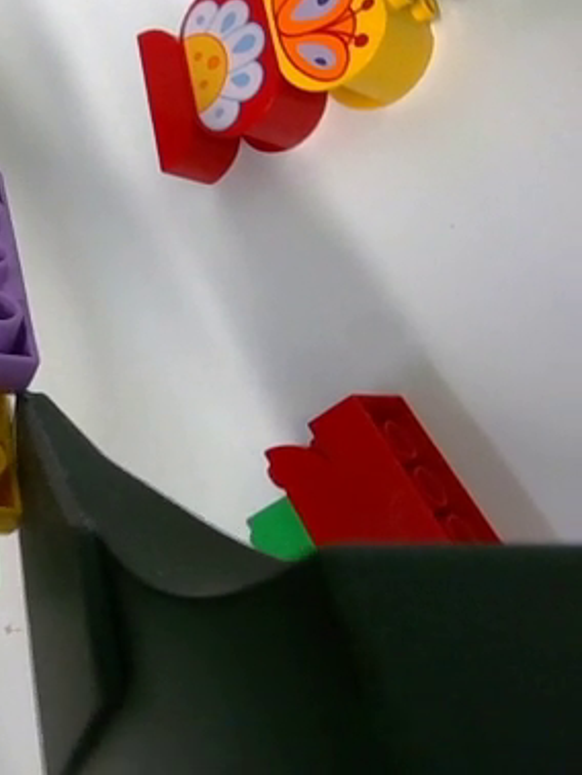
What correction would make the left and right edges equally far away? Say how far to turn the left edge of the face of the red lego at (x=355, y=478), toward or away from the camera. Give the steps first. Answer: Normal (right, down, forward): (-0.51, -0.02, -0.86)
Result: turn it 27 degrees toward the camera
